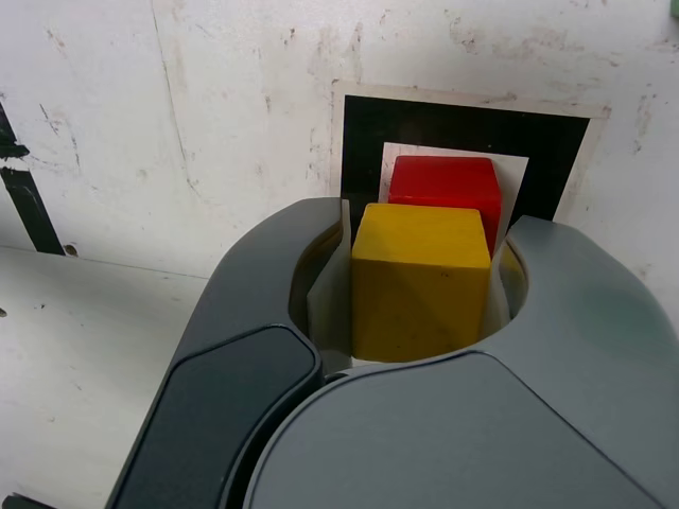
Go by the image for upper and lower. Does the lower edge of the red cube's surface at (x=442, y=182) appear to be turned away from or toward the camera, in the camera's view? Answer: Toward
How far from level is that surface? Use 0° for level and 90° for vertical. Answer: 90 degrees
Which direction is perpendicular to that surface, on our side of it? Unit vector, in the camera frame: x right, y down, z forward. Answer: (-0.03, -0.83, -0.56)
